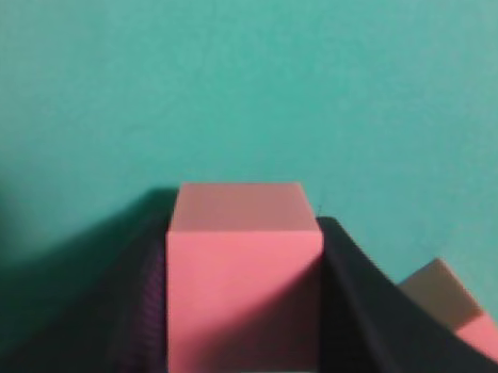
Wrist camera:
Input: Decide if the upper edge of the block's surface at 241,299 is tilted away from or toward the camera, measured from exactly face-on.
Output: Toward.
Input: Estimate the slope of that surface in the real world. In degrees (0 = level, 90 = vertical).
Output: 5 degrees.
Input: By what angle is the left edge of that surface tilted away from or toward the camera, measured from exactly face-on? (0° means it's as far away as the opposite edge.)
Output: 4 degrees toward.
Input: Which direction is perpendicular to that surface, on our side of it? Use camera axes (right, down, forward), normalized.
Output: (0.07, 0.26, -0.96)
